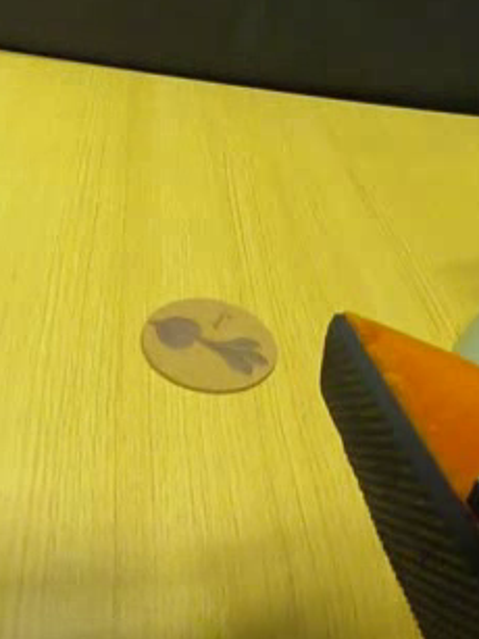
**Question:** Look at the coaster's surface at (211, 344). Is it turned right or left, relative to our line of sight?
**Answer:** right

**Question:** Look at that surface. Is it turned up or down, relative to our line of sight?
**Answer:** up

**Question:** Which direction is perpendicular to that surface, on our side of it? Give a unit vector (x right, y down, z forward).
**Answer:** [0.25, -0.66, -0.71]

